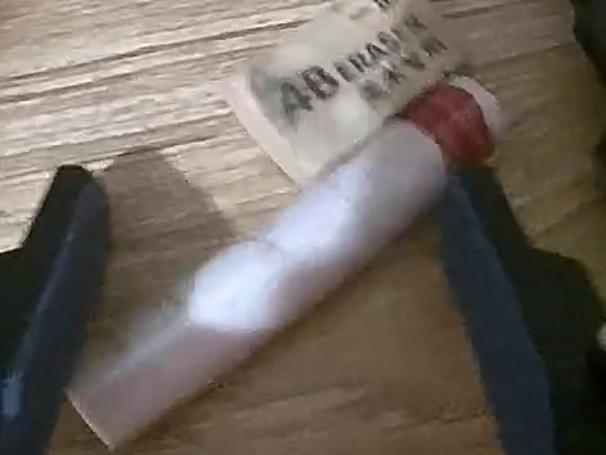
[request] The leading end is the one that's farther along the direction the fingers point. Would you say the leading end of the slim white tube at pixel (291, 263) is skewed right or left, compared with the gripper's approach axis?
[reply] right
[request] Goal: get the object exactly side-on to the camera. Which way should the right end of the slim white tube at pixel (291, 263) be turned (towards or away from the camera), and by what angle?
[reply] turn it 13 degrees towards the camera
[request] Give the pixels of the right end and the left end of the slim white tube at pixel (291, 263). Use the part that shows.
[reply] (485, 88) and (88, 425)
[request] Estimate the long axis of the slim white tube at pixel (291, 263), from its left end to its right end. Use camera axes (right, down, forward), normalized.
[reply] x=0.73, y=-0.63, z=0.25
